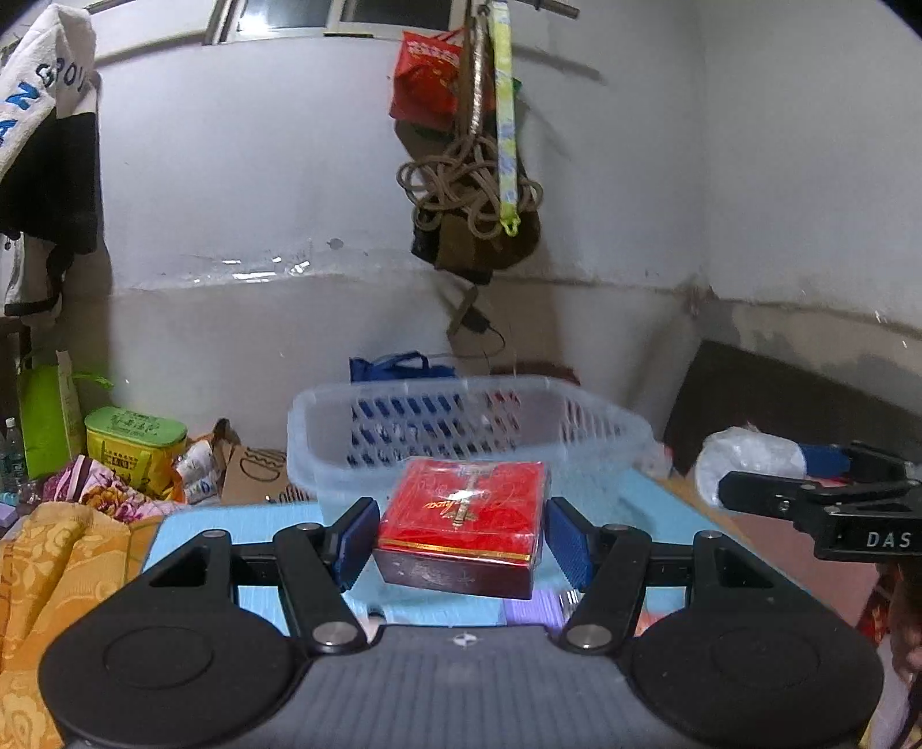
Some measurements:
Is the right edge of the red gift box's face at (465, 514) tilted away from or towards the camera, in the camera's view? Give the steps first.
Normal (right, down, forward): [-0.13, -0.84, -0.53]
Result: towards
